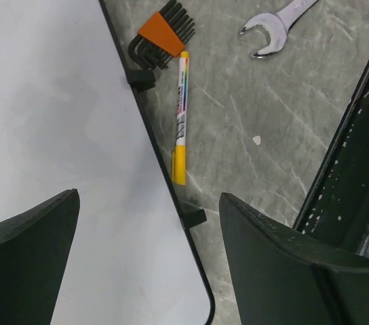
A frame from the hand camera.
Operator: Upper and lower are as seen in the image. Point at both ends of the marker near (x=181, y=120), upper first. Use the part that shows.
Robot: (x=185, y=51) and (x=178, y=184)
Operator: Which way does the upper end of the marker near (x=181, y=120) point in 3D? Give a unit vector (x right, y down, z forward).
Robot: (0.05, -1.00, 0.07)
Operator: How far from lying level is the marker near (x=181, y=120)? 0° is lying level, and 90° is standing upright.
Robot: 3 degrees
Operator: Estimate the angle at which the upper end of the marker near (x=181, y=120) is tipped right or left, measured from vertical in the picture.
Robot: 3 degrees right
